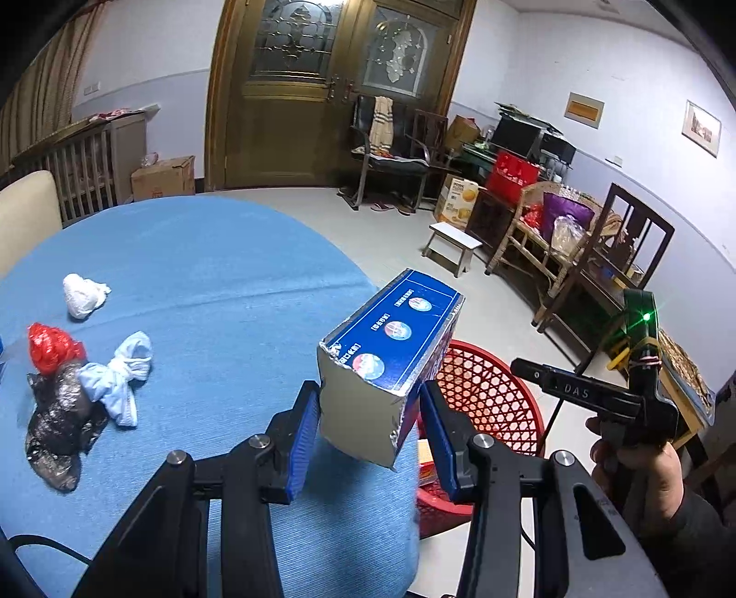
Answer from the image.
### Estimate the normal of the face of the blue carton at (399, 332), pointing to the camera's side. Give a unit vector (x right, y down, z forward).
x=0.09, y=-0.79, z=-0.61

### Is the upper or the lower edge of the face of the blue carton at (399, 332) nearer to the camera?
lower

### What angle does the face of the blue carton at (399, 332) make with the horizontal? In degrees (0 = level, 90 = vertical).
6 deg

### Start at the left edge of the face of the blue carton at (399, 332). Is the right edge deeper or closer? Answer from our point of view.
deeper

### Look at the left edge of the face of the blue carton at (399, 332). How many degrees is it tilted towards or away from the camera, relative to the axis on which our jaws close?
4 deg towards

